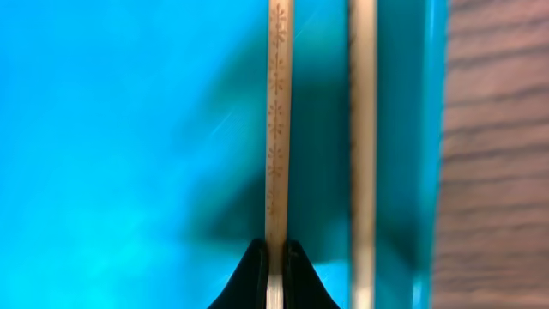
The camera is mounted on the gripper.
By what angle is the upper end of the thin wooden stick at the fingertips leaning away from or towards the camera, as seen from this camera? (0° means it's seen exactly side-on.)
towards by 14°
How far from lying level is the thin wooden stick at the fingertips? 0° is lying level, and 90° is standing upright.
2°
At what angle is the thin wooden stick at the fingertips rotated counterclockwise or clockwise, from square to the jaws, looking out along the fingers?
clockwise by 1°
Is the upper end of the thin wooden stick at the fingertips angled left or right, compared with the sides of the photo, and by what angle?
right by 1°
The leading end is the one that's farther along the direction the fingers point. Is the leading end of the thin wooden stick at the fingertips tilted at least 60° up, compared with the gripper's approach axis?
yes
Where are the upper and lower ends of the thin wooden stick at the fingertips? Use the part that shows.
x=281, y=0 and x=274, y=308
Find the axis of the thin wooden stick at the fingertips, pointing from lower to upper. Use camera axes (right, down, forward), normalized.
[0.02, -0.98, -0.18]
